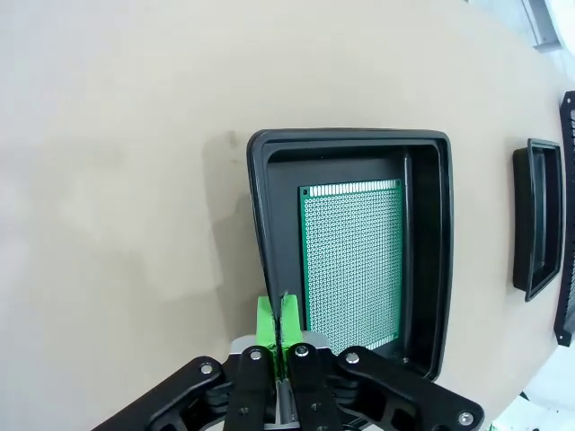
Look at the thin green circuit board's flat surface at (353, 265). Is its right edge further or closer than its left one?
Further.
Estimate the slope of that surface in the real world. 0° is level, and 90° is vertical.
3°.
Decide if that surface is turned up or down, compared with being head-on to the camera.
Down.
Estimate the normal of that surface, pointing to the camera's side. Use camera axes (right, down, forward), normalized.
x=0.44, y=0.11, z=-0.89
